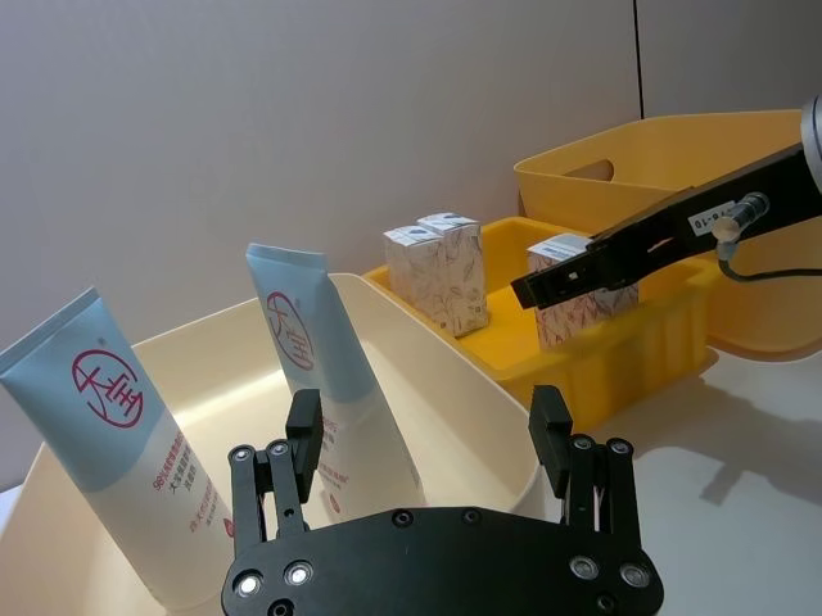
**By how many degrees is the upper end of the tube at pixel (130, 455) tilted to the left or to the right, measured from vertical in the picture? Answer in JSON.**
{"direction": "left", "degrees": 31}

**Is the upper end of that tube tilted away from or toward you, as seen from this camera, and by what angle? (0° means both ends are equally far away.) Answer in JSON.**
{"direction": "toward", "degrees": 18}

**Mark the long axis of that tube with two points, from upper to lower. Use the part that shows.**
(41, 308) and (218, 598)

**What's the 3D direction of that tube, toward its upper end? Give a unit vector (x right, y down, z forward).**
[-0.34, -0.90, -0.27]

